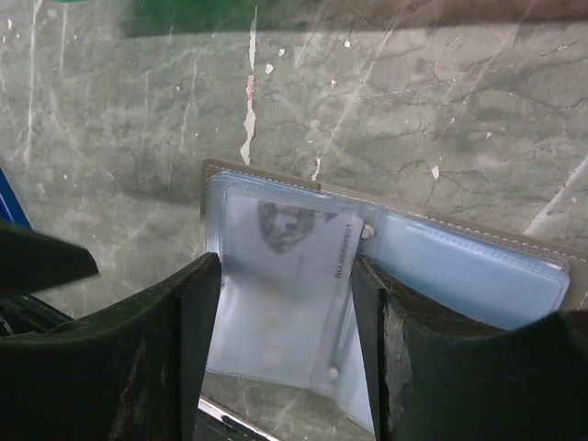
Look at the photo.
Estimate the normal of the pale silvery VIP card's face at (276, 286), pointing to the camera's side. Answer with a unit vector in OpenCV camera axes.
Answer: (-0.09, 0.38, -0.92)
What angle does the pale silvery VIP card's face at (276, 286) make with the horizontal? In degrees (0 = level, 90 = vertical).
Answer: 25 degrees
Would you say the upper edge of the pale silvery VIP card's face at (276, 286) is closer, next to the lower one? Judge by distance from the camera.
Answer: yes
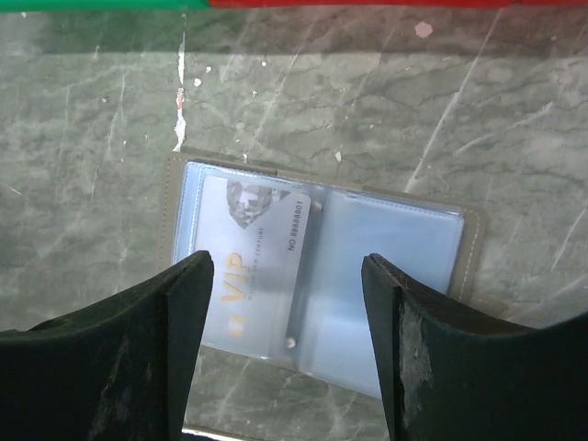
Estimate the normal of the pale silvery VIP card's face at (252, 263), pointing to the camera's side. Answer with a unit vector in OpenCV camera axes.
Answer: (-0.17, 0.12, -0.98)
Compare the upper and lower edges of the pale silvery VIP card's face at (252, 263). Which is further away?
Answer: lower
